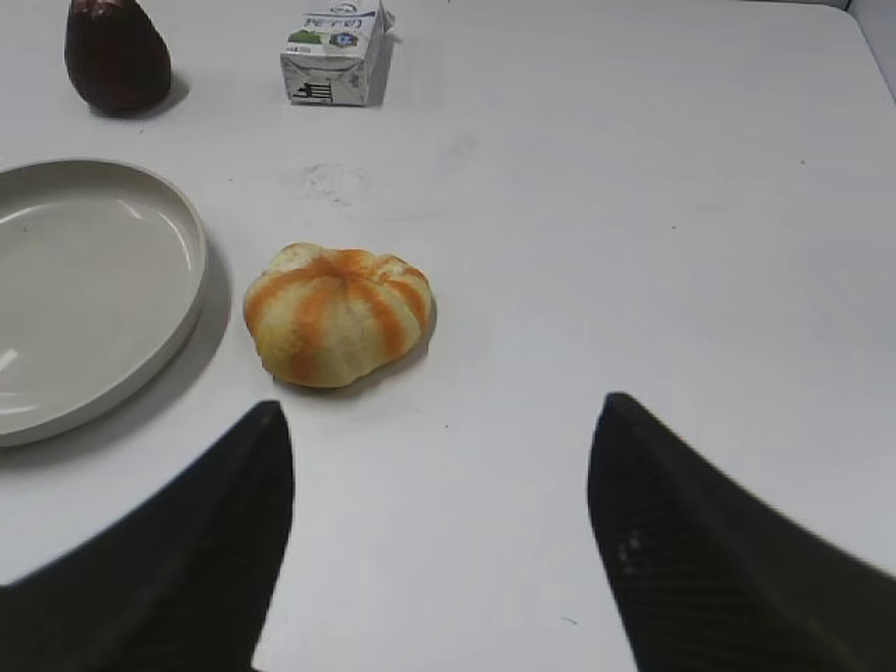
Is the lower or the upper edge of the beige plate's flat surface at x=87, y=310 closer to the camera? lower
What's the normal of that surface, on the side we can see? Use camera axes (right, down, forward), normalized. [-0.04, -0.54, -0.84]
